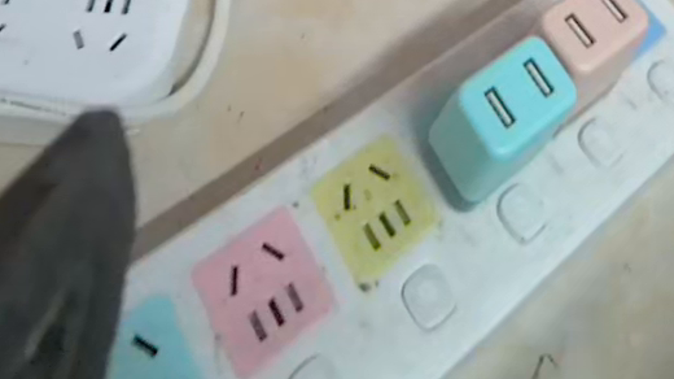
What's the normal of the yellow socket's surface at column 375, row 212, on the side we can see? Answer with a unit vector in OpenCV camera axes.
[0.13, -0.39, -0.91]
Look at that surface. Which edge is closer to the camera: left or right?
Left.
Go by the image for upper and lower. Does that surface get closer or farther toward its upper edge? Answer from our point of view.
Farther.
